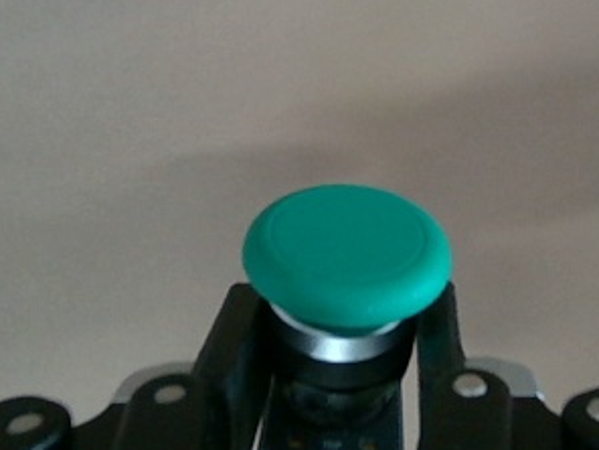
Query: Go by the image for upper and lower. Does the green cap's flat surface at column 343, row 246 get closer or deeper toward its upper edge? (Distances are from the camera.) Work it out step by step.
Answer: Normal (right, down, forward): x=0.01, y=-0.76, z=-0.66
Result: deeper
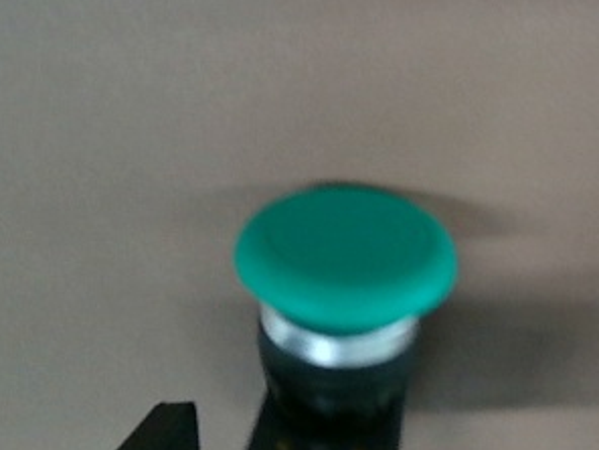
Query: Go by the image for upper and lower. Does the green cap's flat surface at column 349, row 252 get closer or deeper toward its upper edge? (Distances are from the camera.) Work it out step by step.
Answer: Normal (right, down, forward): x=0.05, y=-0.75, z=-0.66
Result: deeper
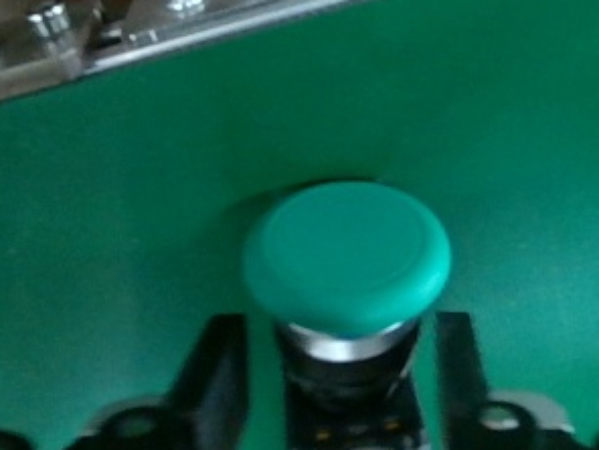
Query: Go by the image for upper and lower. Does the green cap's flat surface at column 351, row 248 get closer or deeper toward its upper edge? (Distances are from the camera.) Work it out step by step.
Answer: Normal (right, down, forward): x=-0.08, y=-0.73, z=-0.68
Result: deeper
